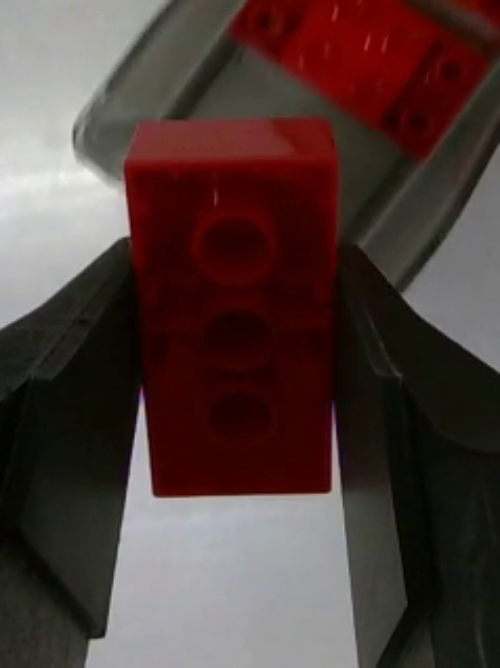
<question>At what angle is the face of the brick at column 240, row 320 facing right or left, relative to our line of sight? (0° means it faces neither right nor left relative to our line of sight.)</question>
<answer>2° left</answer>
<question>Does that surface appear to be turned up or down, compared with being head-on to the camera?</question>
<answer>down</answer>
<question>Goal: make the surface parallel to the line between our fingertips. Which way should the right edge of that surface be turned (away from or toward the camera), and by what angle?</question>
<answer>turn it 1° toward the camera</answer>
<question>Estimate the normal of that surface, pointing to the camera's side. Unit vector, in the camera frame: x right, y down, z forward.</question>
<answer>x=-0.02, y=0.51, z=-0.86</answer>
